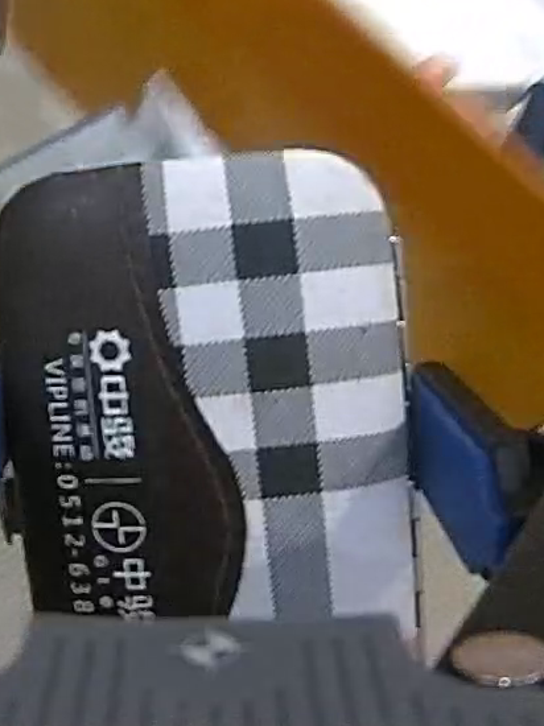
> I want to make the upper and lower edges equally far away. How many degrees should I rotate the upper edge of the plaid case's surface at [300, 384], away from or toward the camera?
Turn it 6° away from the camera.
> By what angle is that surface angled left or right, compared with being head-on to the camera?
5° right.
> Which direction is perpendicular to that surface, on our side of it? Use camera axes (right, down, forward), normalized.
x=0.05, y=0.09, z=-0.99
